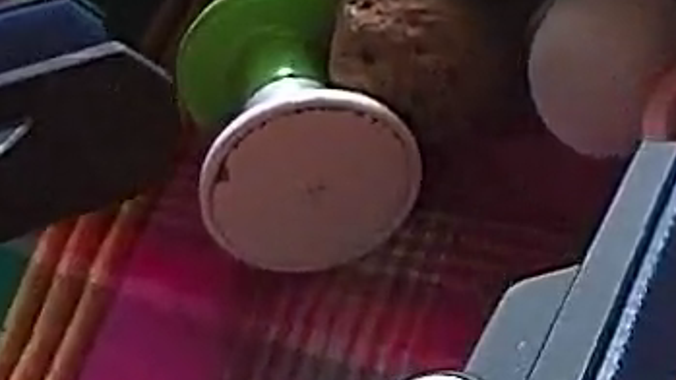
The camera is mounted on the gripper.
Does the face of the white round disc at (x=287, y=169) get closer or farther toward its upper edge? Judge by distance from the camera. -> Closer.
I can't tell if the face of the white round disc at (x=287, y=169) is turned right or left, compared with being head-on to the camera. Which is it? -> Right.
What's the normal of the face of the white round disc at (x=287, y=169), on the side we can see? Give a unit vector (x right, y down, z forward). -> x=0.15, y=0.69, z=-0.71
